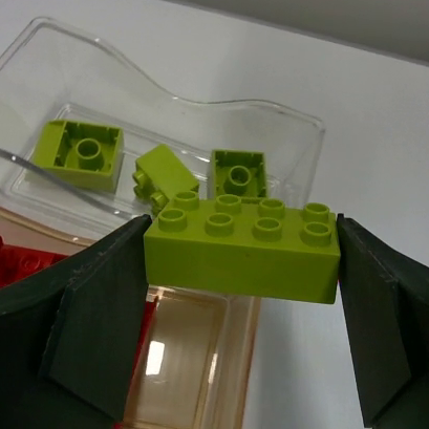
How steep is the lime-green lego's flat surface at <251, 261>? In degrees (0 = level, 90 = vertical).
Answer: 54 degrees
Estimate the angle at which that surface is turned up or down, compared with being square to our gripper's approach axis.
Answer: Up by 28 degrees
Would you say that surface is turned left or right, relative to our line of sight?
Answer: Left
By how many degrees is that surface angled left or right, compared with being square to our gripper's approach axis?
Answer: Left by 7 degrees
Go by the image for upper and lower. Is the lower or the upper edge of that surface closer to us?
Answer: Upper
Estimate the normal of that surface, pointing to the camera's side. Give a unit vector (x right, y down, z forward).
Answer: x=-0.21, y=0.46, z=-0.87
